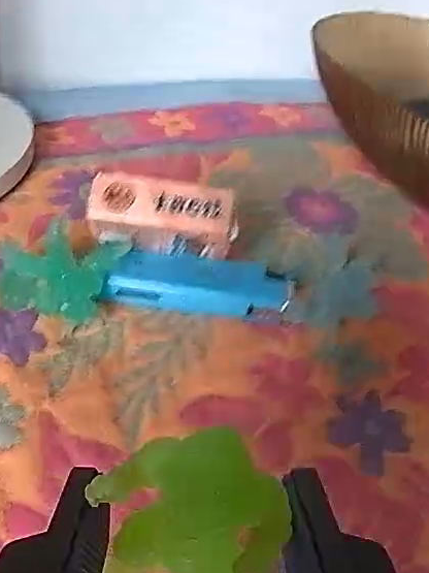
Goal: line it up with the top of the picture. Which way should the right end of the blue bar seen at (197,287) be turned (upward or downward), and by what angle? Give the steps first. Ends: right (292,302); left (102,272)
Result: Turn it 9° upward.
